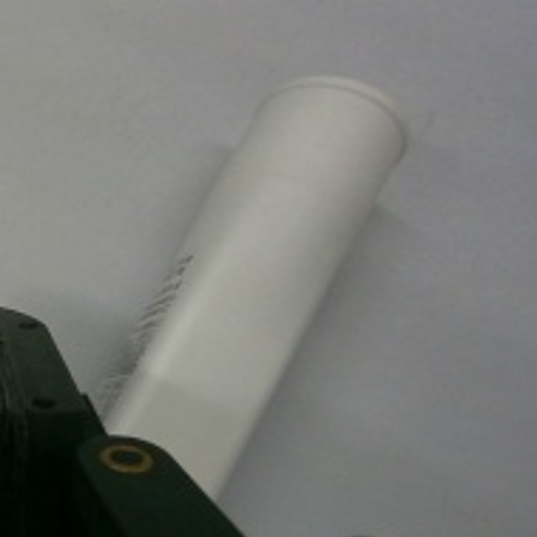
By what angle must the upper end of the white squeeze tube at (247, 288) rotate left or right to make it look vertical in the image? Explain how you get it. Ends: upper (343, 79); lower (163, 471)
Result: turn it left by 25 deg
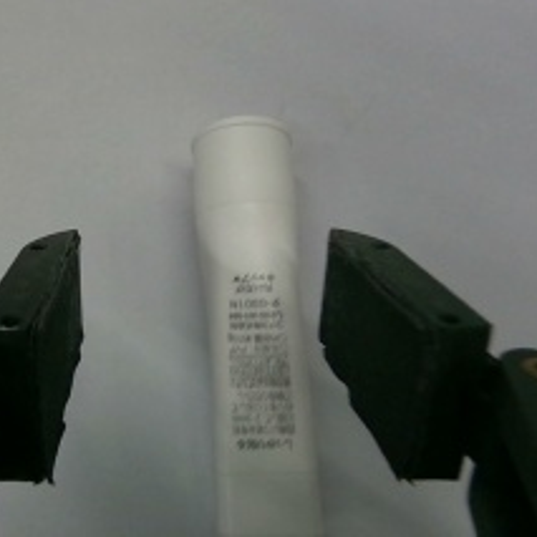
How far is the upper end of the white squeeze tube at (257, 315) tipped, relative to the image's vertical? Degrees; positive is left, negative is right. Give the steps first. Ends: upper (240, 118); lower (276, 535)
Result: 5
